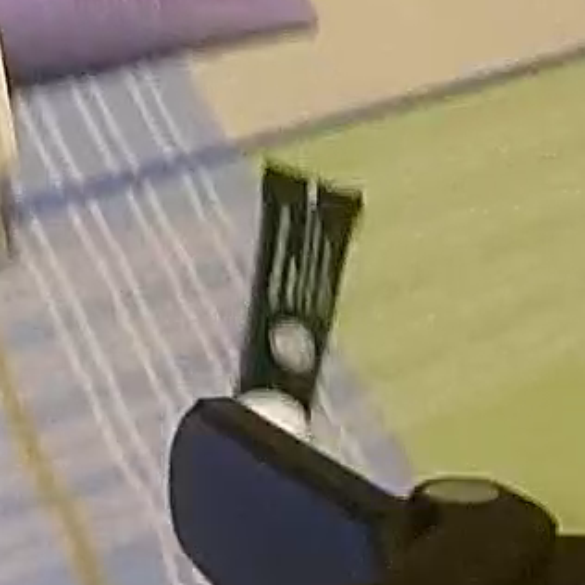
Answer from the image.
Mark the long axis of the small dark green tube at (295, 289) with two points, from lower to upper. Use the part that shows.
(271, 412) and (316, 165)
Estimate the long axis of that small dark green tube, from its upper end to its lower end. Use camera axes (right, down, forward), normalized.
[-0.12, 0.69, -0.71]
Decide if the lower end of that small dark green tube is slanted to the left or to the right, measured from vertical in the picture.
left
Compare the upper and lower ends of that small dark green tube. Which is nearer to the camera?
lower
